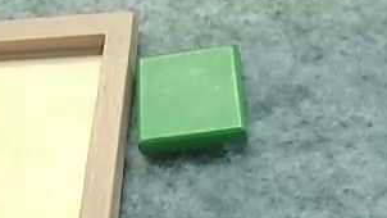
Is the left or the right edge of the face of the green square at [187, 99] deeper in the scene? the left edge
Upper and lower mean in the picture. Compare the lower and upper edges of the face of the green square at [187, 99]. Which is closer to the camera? the lower edge
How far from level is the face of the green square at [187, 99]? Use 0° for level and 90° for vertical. 1 deg
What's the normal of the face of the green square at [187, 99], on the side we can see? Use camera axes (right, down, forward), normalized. [-0.17, -0.53, -0.83]
